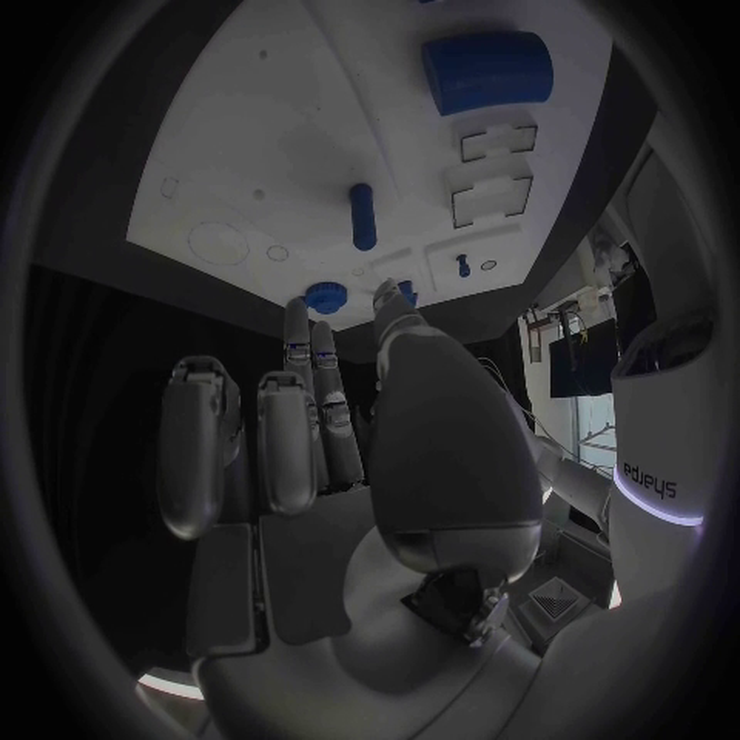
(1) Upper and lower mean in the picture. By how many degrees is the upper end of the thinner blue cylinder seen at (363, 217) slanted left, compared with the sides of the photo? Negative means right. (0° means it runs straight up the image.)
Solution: 4
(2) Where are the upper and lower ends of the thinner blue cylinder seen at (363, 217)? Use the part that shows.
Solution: (360, 183) and (365, 250)
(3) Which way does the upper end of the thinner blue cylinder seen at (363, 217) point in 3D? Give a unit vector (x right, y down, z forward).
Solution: (-0.07, -1.00, 0.02)
